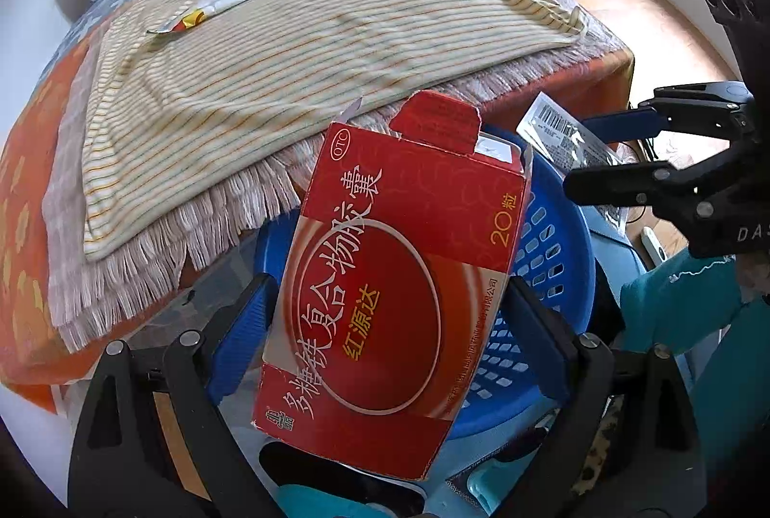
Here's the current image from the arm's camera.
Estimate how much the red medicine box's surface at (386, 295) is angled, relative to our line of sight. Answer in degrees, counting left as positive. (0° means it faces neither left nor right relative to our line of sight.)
3
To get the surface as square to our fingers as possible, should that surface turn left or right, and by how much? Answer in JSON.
{"turn": "right", "degrees": 4}
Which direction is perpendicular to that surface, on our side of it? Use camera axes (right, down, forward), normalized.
(-0.05, 0.03, -1.00)
